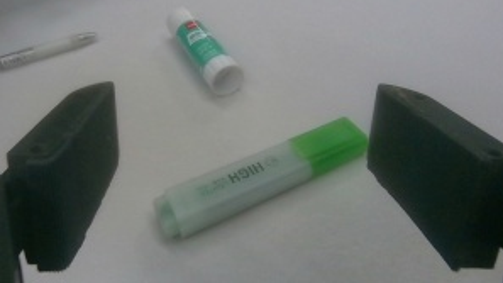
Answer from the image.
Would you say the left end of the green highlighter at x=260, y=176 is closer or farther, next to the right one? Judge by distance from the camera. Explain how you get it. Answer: Ends: left x=159, y=221; right x=363, y=130
Axis, right to left (right, down, forward): x=-0.87, y=0.36, z=-0.35
Result: closer
